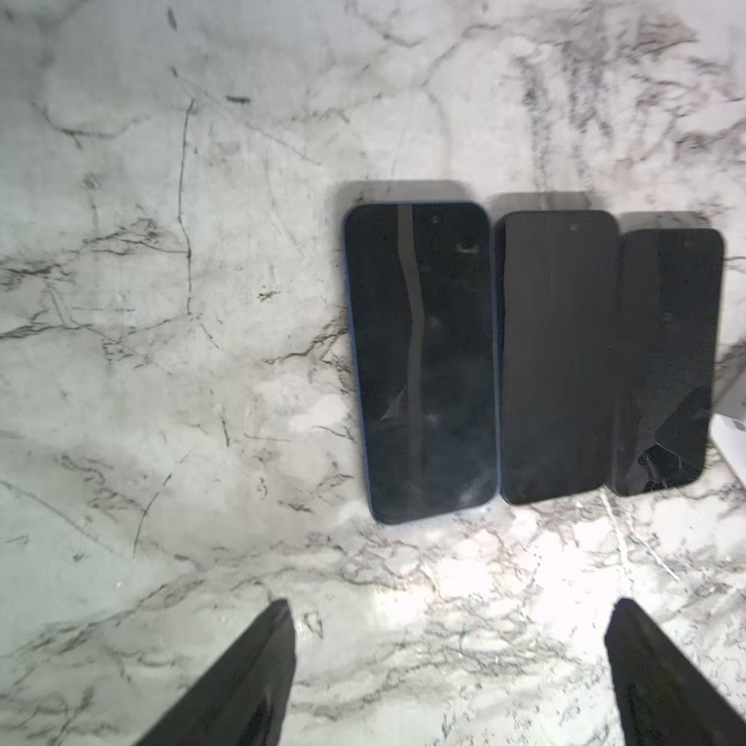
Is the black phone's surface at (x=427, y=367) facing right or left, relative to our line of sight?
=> right
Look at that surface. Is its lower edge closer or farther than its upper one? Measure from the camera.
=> farther
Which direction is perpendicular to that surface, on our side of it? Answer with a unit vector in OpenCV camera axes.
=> x=0.13, y=0.18, z=-0.98
